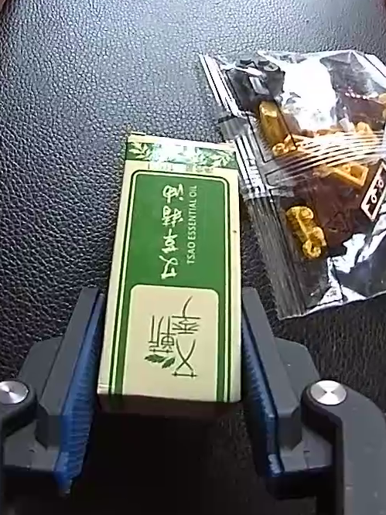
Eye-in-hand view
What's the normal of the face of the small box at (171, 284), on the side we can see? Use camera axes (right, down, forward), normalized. x=0.12, y=-0.43, z=-0.89
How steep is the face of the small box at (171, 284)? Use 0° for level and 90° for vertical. 7°
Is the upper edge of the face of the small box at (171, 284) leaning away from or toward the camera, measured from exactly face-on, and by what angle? away by 22°
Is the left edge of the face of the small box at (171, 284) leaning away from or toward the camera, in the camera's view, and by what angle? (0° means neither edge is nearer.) toward by 5°
